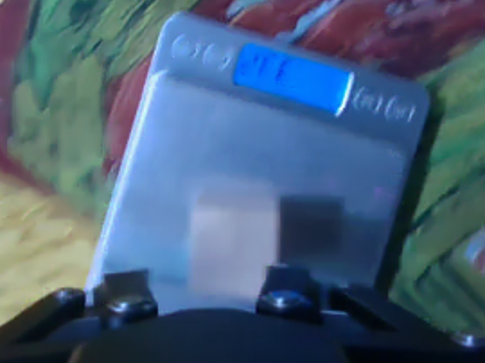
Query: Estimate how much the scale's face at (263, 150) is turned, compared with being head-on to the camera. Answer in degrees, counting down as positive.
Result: 7
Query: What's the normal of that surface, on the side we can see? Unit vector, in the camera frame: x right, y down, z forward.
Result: (-0.01, 0.15, -0.99)
